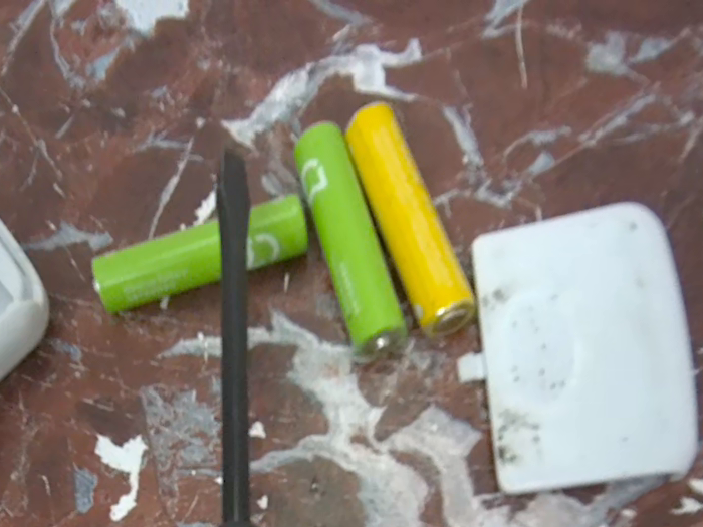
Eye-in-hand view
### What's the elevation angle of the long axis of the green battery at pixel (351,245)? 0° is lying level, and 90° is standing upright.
1°

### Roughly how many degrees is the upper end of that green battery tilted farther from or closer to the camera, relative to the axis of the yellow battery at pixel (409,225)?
farther by 2°

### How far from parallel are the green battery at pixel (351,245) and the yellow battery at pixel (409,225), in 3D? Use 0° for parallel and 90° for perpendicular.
5°

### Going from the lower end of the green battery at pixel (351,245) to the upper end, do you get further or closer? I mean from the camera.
further

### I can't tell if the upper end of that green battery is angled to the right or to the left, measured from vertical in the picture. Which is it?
left

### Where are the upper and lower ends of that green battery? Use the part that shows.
(314,126) and (385,353)

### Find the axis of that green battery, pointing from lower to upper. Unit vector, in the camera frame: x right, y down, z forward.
x=-0.31, y=-0.79, z=0.52

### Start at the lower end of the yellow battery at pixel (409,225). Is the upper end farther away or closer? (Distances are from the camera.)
farther away

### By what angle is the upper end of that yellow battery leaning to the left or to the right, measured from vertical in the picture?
left by 23°

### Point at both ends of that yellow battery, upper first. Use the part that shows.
(359,110) and (454,331)

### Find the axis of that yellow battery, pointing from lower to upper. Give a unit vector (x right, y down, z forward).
x=-0.39, y=-0.77, z=0.50

